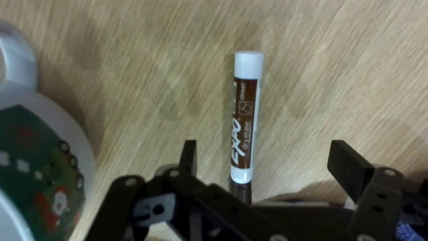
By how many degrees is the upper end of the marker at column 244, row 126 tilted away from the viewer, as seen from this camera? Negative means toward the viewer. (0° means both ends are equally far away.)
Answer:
-26
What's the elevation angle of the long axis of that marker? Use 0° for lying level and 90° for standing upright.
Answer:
1°
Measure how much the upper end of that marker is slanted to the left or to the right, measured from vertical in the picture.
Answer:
right by 4°
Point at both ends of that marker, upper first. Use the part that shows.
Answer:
column 249, row 51 and column 240, row 202
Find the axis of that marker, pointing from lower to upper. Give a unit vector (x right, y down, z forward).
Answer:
[0.01, -0.92, -0.39]
